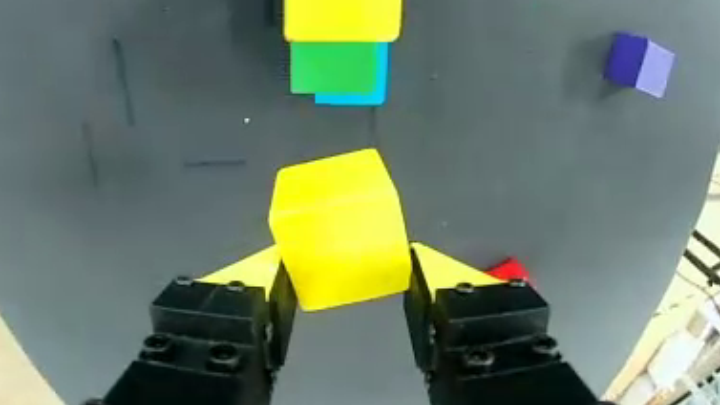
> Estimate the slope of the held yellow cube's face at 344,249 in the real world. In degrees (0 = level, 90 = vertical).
3 degrees.
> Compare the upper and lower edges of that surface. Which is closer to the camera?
Upper.
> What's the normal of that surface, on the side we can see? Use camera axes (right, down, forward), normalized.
(0.12, 0.46, -0.88)
